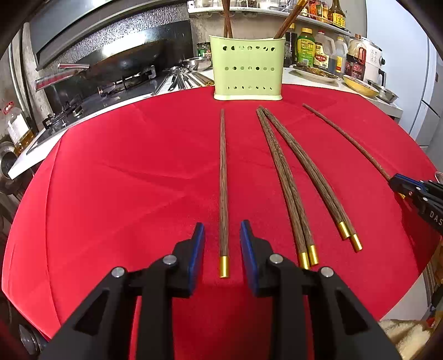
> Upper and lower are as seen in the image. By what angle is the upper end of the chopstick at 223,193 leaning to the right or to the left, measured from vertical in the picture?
To the left by 1°.
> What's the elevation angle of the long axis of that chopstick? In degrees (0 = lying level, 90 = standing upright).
0°.
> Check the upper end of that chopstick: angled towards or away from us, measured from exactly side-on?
Away from us.
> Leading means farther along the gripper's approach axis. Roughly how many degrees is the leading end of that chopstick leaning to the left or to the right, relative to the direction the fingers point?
0°.
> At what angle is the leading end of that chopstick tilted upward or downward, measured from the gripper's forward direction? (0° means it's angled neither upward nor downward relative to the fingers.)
Upward by 35°.
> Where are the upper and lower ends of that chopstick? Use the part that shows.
222,109 and 224,278
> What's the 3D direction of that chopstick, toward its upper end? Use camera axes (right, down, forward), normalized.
(0.00, -0.74, 0.67)
